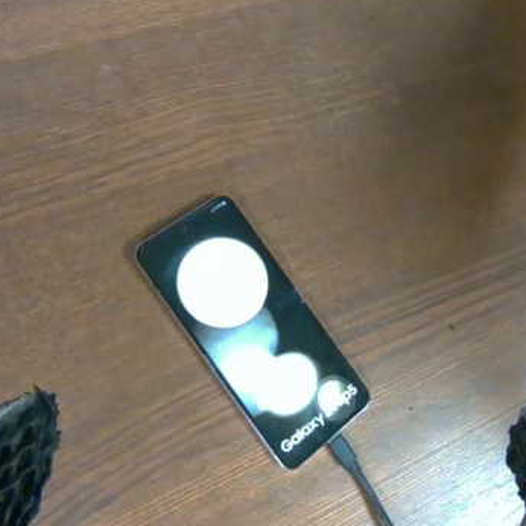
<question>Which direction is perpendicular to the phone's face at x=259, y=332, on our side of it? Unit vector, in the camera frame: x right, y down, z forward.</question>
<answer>(0.17, -0.18, -0.97)</answer>
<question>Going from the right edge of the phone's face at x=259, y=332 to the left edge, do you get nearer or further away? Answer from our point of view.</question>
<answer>Nearer.</answer>
